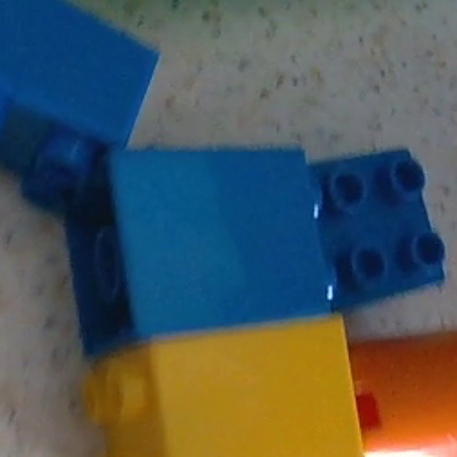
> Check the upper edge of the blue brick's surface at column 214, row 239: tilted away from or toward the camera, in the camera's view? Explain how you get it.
Normal (right, down, forward): [0.45, -0.27, -0.85]
Result: Away from the camera
